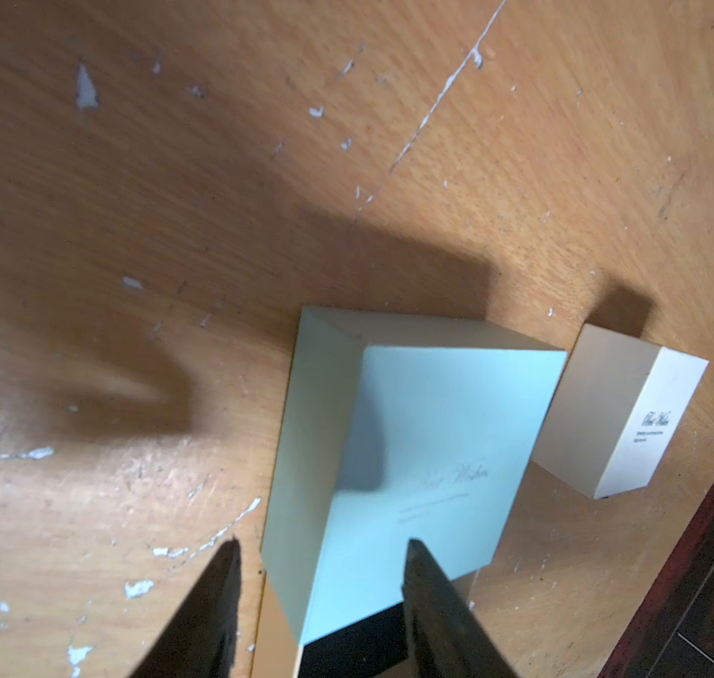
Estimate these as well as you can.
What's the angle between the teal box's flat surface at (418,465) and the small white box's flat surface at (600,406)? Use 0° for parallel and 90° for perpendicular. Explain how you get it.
Normal (right, down, forward): (0.56, 0.32, -0.76)
Other normal: (-0.76, -0.07, -0.65)
Result: 87 degrees.

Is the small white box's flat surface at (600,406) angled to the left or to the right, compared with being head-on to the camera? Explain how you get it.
Normal (right, down, forward): (-0.76, -0.07, -0.65)
Result: To the left.

